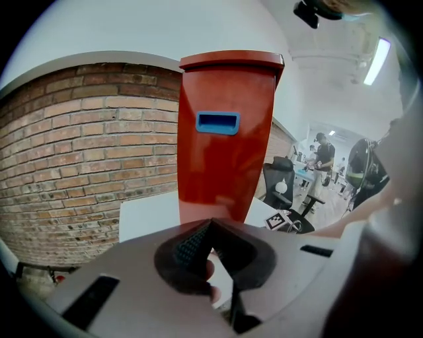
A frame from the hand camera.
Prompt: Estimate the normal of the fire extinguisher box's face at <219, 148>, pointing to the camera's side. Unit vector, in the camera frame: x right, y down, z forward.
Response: x=-0.39, y=0.26, z=-0.88

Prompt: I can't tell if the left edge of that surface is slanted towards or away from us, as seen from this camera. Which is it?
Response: away

